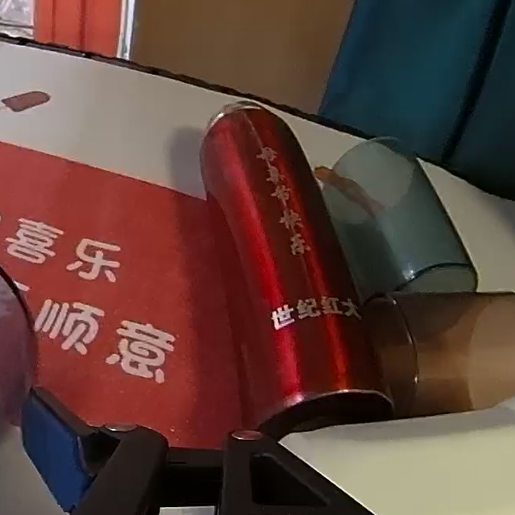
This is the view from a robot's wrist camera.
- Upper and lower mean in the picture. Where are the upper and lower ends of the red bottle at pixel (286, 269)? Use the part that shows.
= (231, 104) and (320, 440)
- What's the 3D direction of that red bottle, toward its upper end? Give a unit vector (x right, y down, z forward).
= (-0.18, -0.71, 0.68)
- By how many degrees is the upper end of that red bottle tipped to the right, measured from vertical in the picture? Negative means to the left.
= -15
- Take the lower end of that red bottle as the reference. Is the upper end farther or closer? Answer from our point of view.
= farther
